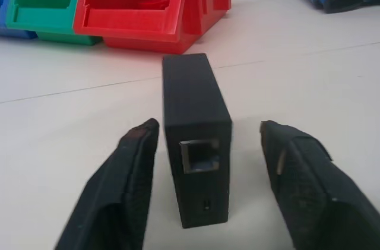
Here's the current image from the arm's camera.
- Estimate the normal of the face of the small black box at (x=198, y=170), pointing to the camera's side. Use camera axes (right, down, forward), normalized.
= x=0.10, y=0.51, z=-0.85
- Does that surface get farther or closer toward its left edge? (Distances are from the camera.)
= Closer
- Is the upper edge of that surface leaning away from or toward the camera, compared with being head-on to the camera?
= Toward
